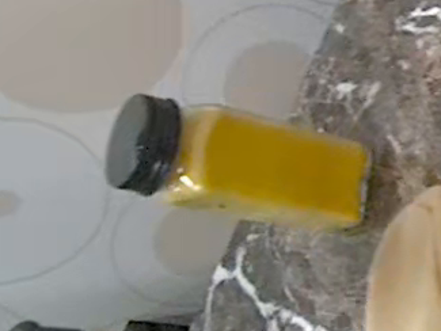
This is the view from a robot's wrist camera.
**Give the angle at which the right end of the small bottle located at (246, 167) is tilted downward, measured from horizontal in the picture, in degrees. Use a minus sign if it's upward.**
14

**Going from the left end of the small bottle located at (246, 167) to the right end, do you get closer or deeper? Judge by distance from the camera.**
Deeper.

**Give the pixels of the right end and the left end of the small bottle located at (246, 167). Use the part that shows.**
(366, 196) and (110, 133)

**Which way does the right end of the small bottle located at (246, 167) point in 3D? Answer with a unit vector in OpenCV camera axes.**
(0.91, 0.24, 0.34)

